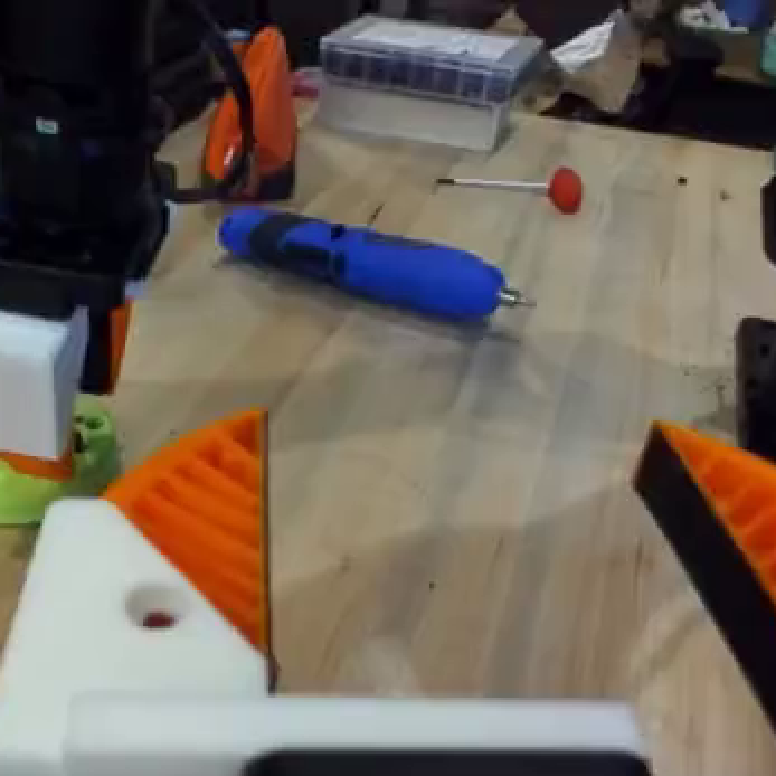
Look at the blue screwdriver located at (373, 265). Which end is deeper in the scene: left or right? Left.
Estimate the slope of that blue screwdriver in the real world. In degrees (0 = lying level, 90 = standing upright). 2°.
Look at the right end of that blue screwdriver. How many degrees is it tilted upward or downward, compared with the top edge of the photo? Down by 14°.
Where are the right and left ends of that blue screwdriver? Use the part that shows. (531, 304) and (220, 227)
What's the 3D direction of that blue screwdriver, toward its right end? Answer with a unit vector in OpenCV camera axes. [0.92, 0.29, -0.26]
